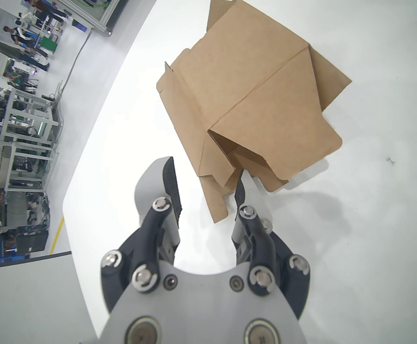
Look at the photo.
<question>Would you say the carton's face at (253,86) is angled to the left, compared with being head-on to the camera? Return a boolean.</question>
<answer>True</answer>
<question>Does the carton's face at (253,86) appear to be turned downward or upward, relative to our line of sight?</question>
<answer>Up</answer>
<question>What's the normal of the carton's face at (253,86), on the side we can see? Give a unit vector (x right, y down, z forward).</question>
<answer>(-0.48, -0.08, -0.87)</answer>
